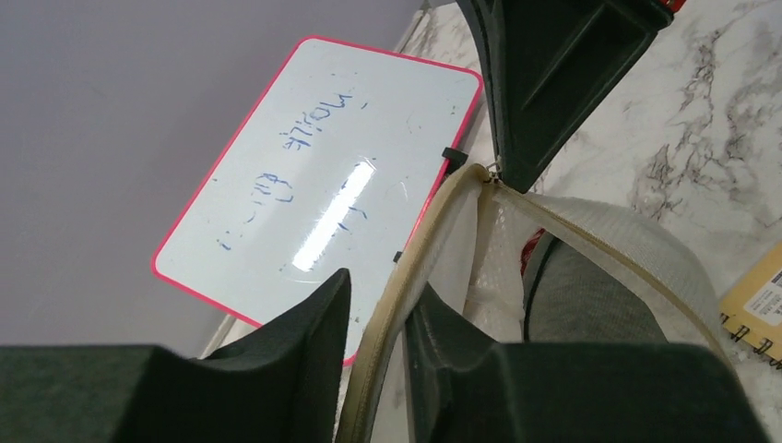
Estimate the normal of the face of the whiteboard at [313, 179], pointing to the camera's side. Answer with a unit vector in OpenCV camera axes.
x=-0.15, y=-0.41, z=-0.90
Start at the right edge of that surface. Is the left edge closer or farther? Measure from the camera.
Farther.
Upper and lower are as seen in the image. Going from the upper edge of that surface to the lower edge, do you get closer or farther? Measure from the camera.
Closer.
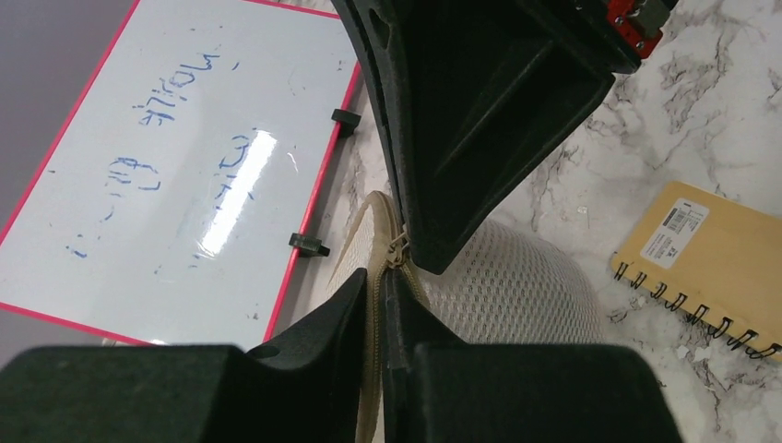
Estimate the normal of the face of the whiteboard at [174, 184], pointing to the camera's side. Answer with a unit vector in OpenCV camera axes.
x=0.00, y=-0.31, z=-0.95
